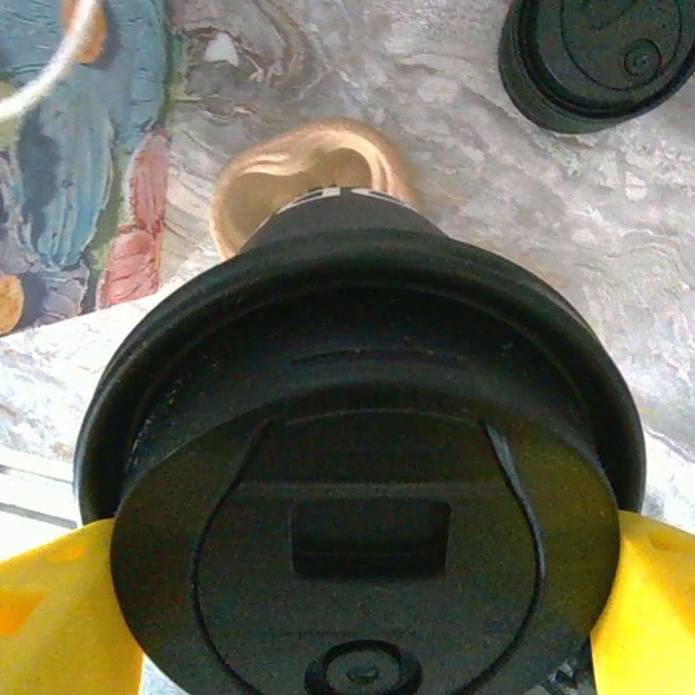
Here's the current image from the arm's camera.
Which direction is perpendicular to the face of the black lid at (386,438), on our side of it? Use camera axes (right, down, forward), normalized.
(0.02, 0.44, -0.90)
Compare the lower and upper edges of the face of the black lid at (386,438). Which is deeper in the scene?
the lower edge
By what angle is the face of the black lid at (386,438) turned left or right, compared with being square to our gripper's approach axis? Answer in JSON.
{"direction": "right", "degrees": 2}
